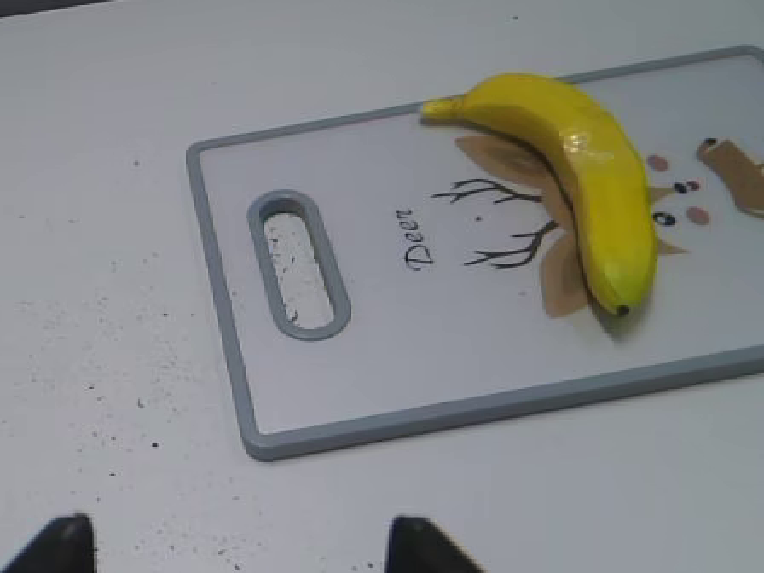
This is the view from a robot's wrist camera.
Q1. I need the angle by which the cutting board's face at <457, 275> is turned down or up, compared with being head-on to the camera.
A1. 41° up.

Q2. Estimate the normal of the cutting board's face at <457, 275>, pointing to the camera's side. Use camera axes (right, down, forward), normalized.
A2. [0.04, -0.65, -0.76]

